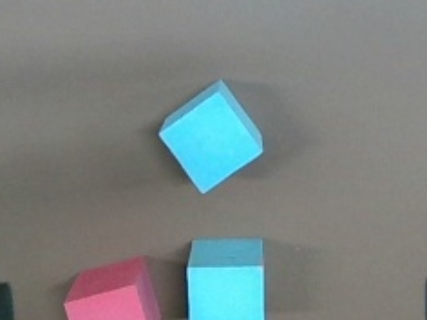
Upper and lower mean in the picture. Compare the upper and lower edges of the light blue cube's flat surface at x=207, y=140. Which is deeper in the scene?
lower
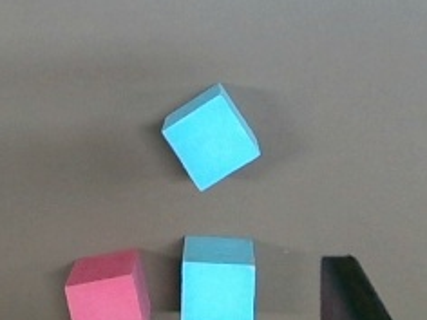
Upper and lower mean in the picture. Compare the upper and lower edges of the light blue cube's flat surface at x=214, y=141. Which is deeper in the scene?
lower
